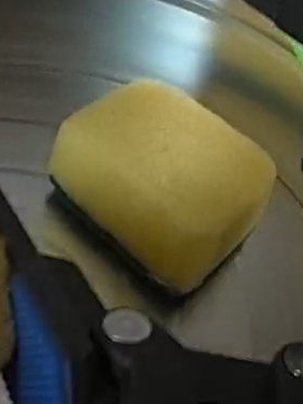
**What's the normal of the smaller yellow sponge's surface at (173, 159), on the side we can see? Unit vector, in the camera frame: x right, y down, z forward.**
[0.22, -0.59, -0.78]

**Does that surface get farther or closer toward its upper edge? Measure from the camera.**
Farther.

